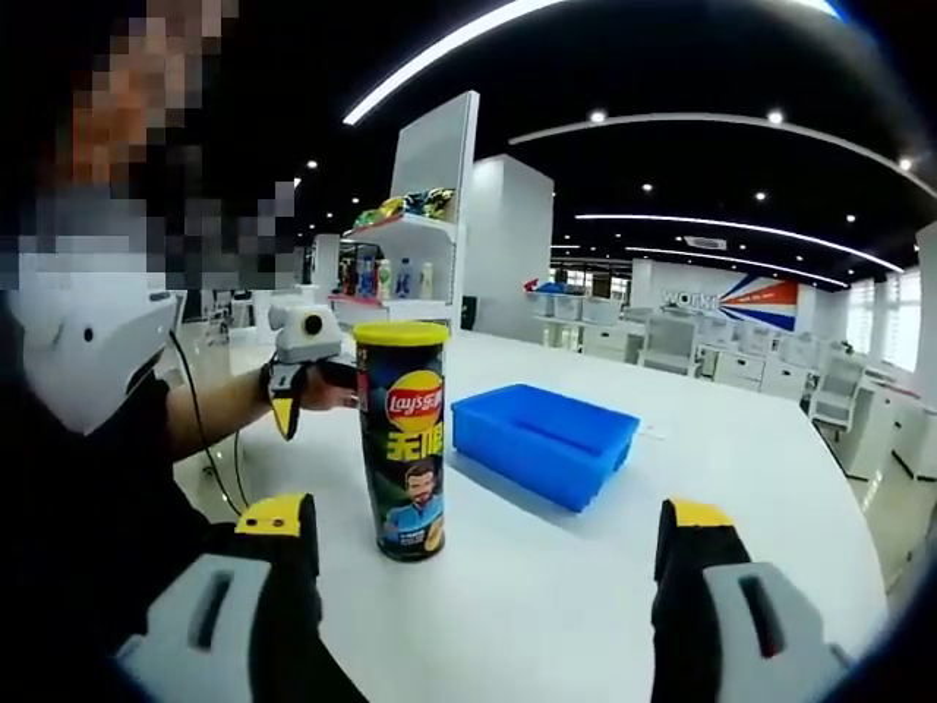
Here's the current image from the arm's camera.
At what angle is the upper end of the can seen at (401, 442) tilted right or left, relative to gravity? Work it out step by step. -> Ends: upper (395, 322); lower (417, 560)
Axis, lower to upper (right, down, forward): (0.02, -0.98, -0.22)
Up: (0.05, -0.98, -0.21)
Result: Left by 2°.
